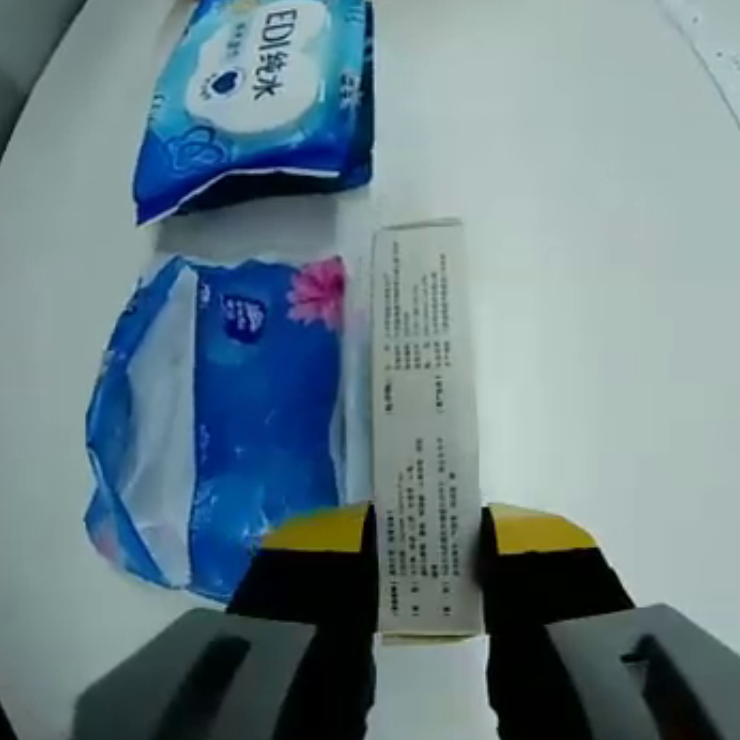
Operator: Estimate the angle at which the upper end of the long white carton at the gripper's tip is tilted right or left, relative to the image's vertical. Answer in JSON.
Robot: {"direction": "left", "degrees": 1}
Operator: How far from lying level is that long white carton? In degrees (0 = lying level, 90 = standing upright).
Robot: 4 deg.
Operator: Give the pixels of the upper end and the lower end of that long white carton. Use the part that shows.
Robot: (421, 219) and (428, 638)
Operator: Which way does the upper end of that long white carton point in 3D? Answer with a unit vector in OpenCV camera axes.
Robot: x=0.02, y=-0.97, z=0.24
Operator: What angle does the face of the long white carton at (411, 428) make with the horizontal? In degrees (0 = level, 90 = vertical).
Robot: 4 deg.
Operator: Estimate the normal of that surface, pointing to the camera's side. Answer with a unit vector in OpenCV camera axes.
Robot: x=-0.18, y=-0.25, z=-0.95
